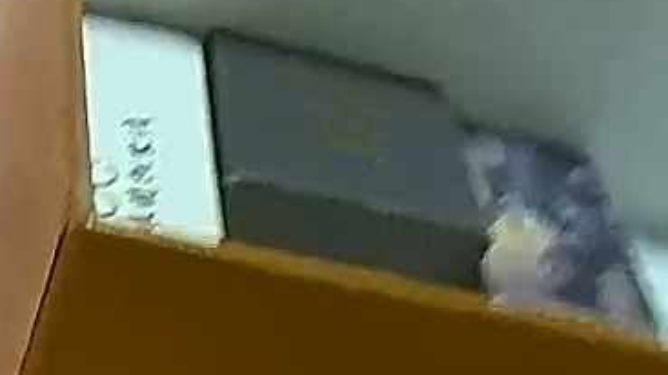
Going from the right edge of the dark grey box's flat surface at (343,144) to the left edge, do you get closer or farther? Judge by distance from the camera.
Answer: closer
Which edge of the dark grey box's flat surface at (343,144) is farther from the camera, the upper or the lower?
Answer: upper
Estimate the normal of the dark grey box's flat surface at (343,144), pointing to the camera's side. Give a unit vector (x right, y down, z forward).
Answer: [0.37, -0.75, -0.55]
